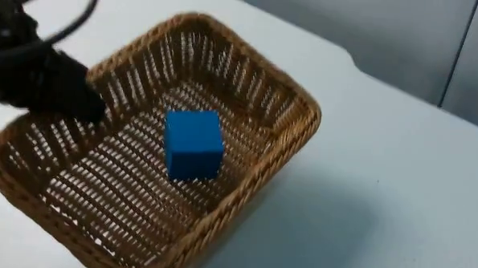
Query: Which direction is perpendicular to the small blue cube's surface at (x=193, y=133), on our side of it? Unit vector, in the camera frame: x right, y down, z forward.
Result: x=0.12, y=-0.62, z=-0.78
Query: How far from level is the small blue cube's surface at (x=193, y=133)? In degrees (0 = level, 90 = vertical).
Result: 11 deg.
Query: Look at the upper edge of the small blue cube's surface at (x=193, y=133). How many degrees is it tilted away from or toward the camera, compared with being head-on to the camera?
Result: 38 deg away.
